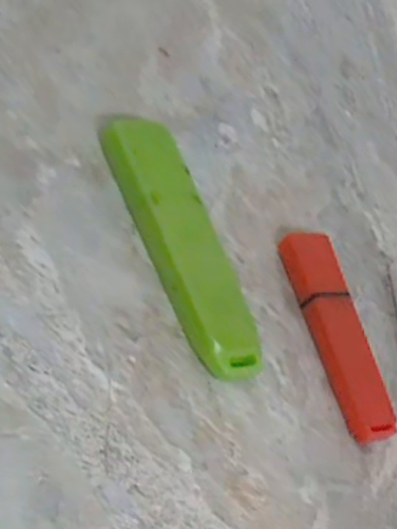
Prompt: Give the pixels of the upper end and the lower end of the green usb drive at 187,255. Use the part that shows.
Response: 122,115 and 243,377

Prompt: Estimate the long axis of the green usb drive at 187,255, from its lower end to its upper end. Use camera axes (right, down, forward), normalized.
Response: x=-0.39, y=-0.88, z=0.27

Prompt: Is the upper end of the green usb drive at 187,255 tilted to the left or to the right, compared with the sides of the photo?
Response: To the left

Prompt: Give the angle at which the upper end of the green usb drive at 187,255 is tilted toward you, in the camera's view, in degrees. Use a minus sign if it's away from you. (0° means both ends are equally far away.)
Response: -16

